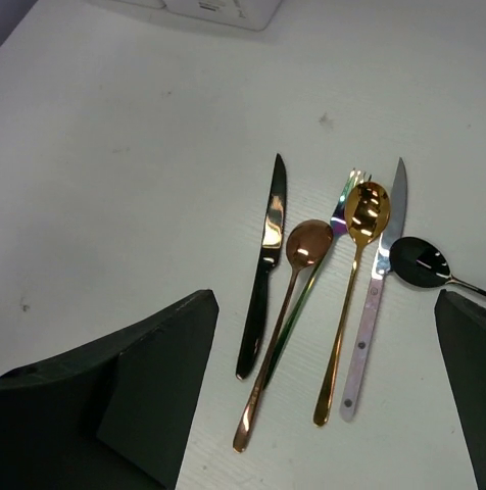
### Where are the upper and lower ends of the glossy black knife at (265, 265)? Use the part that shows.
(285, 155) and (245, 379)

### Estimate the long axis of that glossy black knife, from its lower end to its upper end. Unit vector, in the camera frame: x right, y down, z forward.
x=0.18, y=-0.94, z=0.29

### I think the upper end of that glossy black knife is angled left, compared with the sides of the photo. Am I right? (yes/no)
no

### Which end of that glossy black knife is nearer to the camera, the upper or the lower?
lower

